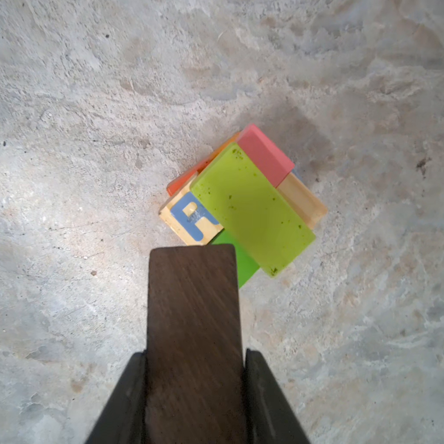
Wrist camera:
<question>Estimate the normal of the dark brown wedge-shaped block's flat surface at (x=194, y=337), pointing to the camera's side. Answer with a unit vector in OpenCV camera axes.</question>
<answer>x=0.09, y=-0.50, z=-0.86</answer>
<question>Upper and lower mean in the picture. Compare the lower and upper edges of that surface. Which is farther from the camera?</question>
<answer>Upper</answer>
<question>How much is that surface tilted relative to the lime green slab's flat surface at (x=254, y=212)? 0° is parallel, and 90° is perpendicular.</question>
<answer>45 deg</answer>
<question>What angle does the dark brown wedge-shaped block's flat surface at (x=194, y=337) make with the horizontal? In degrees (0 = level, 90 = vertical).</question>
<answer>49 deg</answer>
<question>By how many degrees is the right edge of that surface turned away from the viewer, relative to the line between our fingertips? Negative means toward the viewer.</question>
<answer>1</answer>
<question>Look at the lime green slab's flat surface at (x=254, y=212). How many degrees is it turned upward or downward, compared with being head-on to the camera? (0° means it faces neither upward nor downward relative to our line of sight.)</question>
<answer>Down by 13 deg</answer>
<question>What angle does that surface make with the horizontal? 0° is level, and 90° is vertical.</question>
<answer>5 deg</answer>
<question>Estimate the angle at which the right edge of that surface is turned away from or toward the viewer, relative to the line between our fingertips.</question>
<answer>Toward by 3 deg</answer>
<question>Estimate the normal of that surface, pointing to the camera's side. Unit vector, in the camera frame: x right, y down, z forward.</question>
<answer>x=0.05, y=0.25, z=-0.97</answer>
